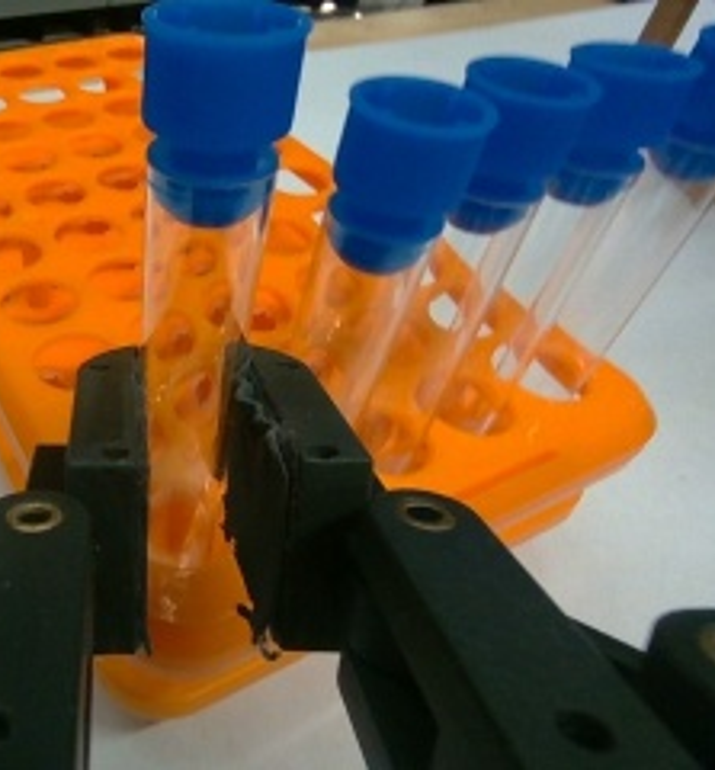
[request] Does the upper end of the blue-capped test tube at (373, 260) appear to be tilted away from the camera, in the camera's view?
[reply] no
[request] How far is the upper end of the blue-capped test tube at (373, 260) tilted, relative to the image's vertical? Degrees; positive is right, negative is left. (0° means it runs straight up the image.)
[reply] 17
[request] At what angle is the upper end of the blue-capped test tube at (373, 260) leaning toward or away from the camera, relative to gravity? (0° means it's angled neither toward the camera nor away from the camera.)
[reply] toward by 7°
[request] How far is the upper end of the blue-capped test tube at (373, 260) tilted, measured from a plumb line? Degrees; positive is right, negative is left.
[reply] -1
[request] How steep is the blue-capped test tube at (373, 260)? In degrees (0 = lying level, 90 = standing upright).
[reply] 83°
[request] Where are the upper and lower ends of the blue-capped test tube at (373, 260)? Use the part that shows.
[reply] (426, 79) and (325, 421)
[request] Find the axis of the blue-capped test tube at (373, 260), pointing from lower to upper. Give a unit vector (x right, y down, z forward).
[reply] (0.20, -0.63, -0.75)
